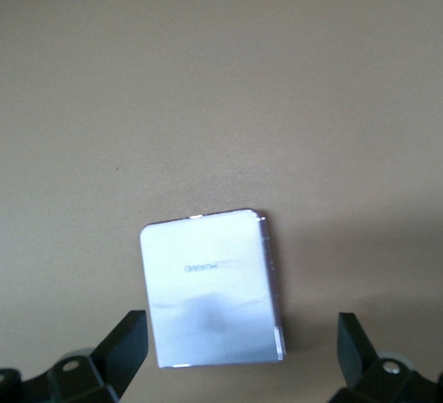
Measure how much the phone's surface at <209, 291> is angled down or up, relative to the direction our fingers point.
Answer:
Up by 9 degrees
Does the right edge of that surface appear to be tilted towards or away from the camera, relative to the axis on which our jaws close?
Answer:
Towards the camera
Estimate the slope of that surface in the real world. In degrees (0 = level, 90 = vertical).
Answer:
1 degree
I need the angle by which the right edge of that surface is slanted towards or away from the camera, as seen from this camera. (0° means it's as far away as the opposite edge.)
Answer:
Towards the camera by 20 degrees
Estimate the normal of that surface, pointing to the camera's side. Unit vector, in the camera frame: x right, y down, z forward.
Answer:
(-0.30, -0.04, -0.95)
